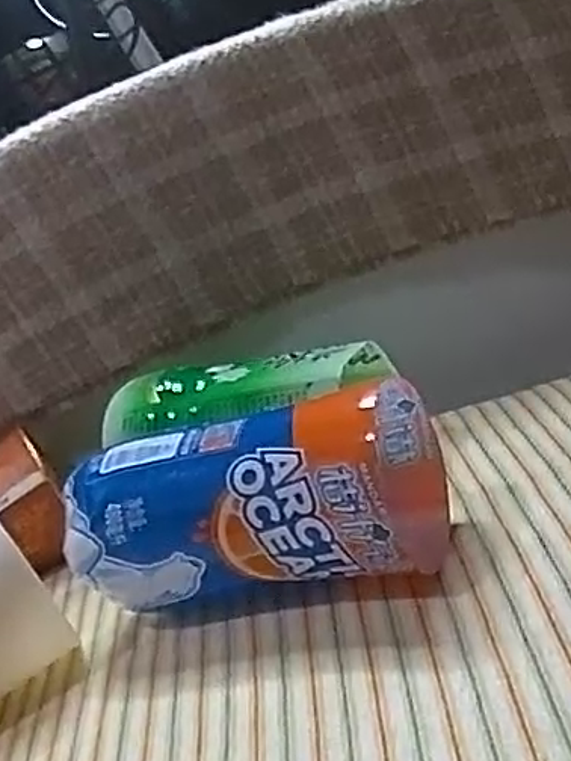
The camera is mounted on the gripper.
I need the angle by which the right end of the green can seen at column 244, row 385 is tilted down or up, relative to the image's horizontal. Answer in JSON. {"direction": "up", "degrees": 11}
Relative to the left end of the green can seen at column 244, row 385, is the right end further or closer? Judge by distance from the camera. Closer.
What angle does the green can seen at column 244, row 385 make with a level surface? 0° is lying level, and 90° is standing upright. 3 deg.
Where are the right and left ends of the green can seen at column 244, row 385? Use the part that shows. column 393, row 361 and column 96, row 419
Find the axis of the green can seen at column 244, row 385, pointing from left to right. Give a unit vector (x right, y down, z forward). [0.88, -0.17, -0.45]
